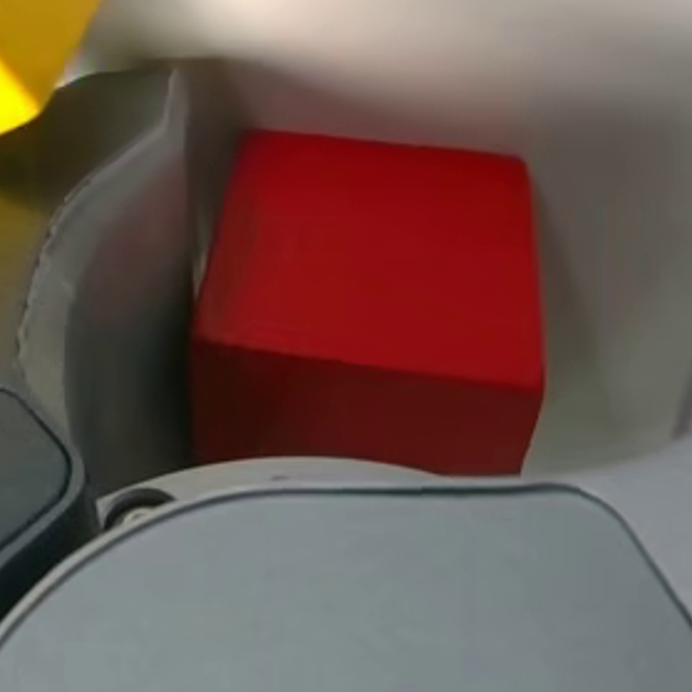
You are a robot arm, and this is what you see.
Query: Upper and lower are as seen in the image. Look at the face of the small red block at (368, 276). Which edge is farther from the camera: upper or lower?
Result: Upper
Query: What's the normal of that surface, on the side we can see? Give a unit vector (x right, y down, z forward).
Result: [0.07, -0.62, -0.78]
